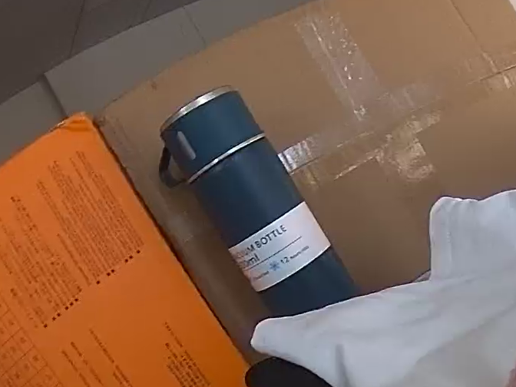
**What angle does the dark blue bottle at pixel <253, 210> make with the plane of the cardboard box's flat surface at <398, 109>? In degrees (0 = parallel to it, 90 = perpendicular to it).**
0 degrees

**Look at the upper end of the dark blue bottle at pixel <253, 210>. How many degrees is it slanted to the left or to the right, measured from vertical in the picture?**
left by 33 degrees

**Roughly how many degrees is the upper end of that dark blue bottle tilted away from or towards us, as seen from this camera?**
away by 1 degree

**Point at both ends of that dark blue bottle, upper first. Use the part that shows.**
<186, 104> and <322, 316>

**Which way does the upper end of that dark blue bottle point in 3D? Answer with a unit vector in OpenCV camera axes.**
[-0.54, -0.84, 0.04]

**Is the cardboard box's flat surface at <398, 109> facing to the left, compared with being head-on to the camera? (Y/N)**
N

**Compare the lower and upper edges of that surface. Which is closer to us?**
lower

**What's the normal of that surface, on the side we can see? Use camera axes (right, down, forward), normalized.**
[0.17, -0.14, -0.97]

